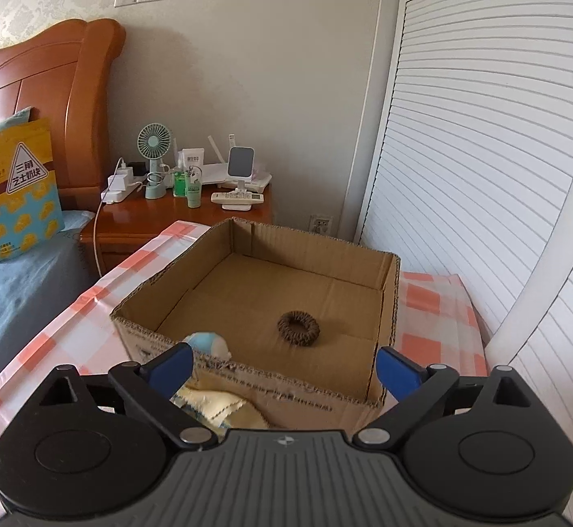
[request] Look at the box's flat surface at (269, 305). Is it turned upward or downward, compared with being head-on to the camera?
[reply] upward
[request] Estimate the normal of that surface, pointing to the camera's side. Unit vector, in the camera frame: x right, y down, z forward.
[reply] x=0.09, y=-0.85, z=-0.52
